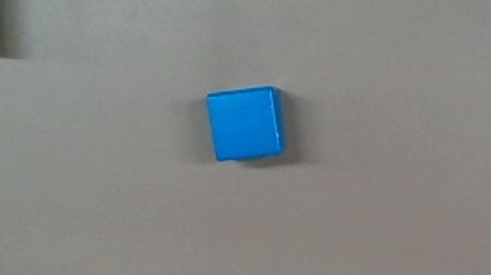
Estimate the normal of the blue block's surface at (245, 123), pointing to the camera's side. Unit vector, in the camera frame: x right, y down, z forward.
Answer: [-0.16, 0.04, -0.99]
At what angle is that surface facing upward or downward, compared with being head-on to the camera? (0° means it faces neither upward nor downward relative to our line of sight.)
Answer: down by 1°
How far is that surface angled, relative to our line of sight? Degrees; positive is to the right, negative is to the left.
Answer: -9
